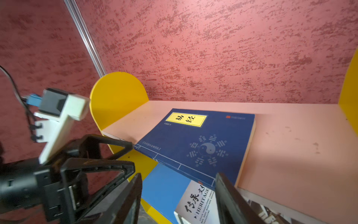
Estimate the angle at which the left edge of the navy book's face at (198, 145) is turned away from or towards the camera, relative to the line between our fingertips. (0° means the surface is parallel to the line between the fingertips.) 17° away from the camera
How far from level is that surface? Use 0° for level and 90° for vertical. 3°
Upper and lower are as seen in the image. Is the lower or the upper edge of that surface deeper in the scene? the upper edge
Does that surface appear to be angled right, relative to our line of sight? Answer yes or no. no
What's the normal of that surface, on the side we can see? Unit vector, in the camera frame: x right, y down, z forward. x=-0.29, y=-0.85, z=-0.44
